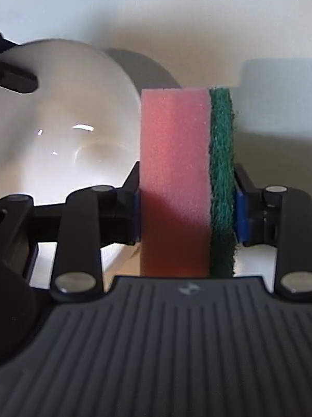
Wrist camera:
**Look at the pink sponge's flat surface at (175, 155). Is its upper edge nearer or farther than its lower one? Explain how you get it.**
Normal (right, down, forward): x=-0.11, y=-0.07, z=-0.99
Result: farther

